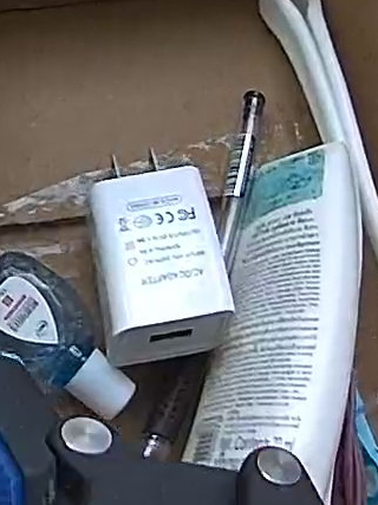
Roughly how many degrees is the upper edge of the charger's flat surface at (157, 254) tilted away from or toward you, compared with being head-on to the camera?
32 deg away
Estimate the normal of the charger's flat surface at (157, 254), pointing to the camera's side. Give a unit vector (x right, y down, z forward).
[0.15, -0.53, -0.83]
